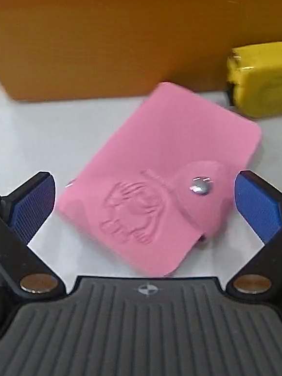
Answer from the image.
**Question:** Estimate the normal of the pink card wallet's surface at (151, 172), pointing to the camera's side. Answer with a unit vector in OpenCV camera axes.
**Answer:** [-0.06, -0.43, -0.90]

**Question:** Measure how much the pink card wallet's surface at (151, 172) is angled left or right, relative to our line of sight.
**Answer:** 2° left

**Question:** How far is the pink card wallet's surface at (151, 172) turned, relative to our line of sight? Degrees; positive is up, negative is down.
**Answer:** 28

